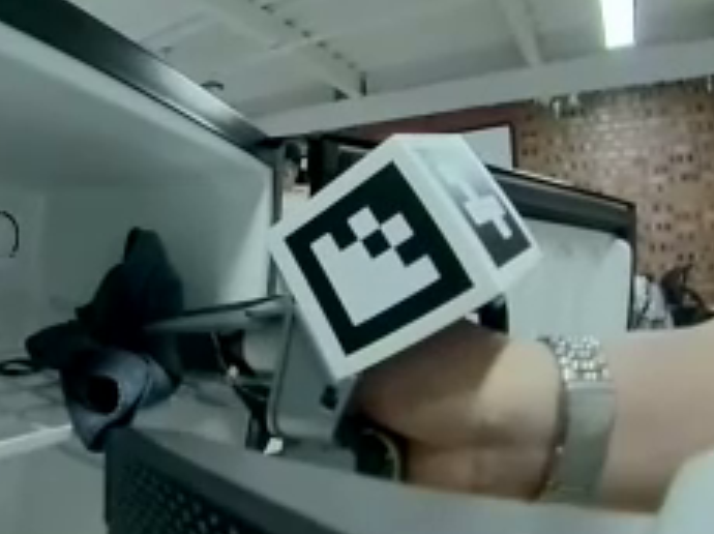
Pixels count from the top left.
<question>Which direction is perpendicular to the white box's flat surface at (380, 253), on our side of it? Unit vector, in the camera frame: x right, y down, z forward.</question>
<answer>x=-0.27, y=-0.03, z=-0.96</answer>
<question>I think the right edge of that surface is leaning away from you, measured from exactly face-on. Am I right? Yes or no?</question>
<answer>No.</answer>
